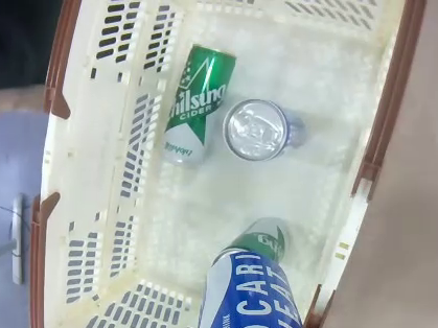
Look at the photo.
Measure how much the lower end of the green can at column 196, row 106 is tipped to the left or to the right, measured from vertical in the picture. 19 deg to the left
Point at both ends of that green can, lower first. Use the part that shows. column 177, row 163 and column 216, row 50
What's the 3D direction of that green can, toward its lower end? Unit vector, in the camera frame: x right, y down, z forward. [-0.32, 0.93, 0.18]
